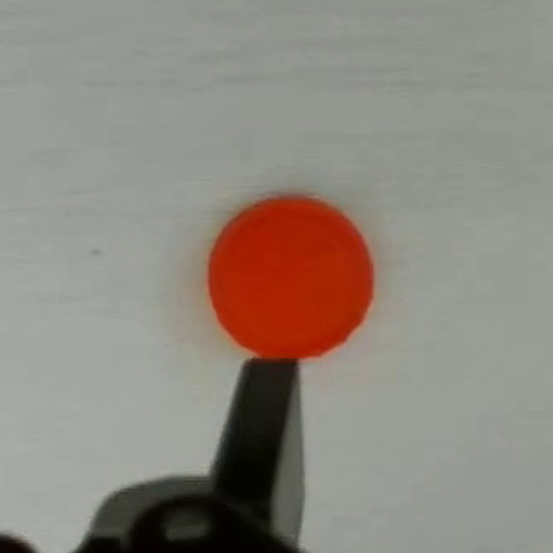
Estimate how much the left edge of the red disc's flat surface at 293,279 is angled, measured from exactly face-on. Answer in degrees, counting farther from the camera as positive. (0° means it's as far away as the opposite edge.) -2
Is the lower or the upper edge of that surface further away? lower
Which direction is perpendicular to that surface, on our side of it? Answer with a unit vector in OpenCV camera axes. x=0.02, y=0.20, z=-0.98
